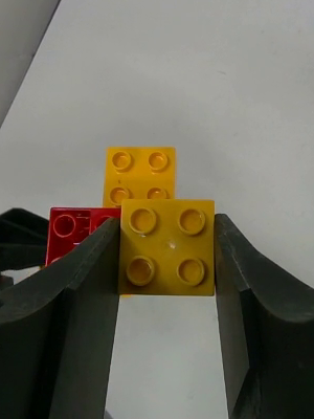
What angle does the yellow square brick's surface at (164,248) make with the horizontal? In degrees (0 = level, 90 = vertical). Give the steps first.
Normal (right, down, forward): [-0.09, -0.17, -0.98]
Up: [-0.62, -0.12, -0.78]
Result: 33°.
